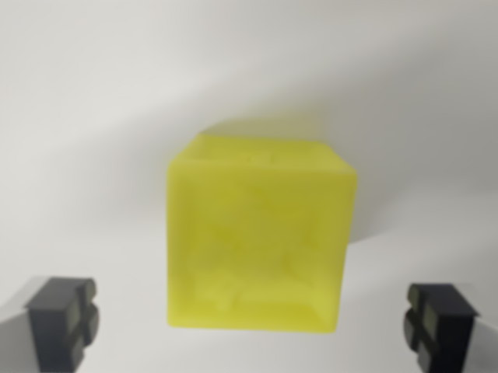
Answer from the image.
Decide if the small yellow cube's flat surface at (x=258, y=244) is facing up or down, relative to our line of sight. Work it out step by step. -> Normal (right, down, forward): [-0.01, 0.27, -0.96]
Result: down
